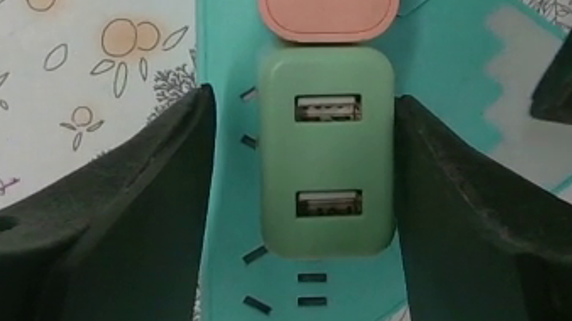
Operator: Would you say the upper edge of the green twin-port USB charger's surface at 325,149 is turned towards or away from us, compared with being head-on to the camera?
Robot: Towards us
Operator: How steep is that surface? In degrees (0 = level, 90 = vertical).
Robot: 11°
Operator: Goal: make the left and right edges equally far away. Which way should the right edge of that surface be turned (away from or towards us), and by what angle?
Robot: Turn it 6° towards us
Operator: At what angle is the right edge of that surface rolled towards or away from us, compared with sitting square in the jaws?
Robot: 4° away from us
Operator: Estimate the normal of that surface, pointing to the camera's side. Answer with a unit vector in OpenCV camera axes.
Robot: x=0.04, y=0.22, z=-0.97
